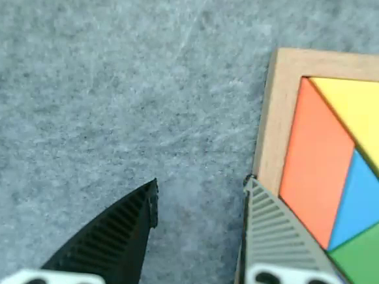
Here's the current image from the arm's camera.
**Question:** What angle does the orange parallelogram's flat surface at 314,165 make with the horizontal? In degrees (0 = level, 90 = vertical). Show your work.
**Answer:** Normal (right, down, forward): (0.01, 0.25, -0.97)
Up: (0.05, 0.25, -0.97)
Result: 2 degrees

